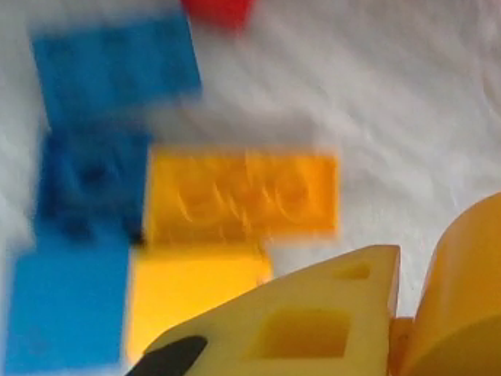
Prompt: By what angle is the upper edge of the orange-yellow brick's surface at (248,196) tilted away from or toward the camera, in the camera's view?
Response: 3° toward the camera

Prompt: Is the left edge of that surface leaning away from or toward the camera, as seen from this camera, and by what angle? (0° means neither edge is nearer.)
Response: 5° toward the camera

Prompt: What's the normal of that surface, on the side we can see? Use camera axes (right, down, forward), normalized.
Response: [0.09, 0.03, -0.99]

